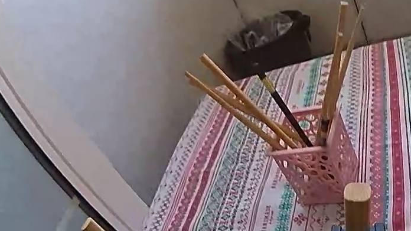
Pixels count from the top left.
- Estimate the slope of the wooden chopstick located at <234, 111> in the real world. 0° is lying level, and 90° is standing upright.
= 60°
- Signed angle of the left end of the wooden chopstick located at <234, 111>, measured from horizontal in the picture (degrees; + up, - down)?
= 39
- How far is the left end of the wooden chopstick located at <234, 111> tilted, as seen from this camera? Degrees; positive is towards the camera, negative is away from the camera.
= 5
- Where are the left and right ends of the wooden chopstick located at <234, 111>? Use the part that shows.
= <186, 71> and <283, 149>
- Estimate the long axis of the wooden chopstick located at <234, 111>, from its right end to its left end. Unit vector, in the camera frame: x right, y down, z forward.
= [-0.79, -0.61, -0.03]
